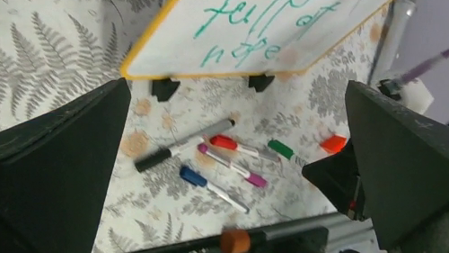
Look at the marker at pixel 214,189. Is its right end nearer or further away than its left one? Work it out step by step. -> Ends: right 248,210; left 180,169
Axis, left to right (right, down, forward): [0.58, 0.45, 0.68]
Result: further away
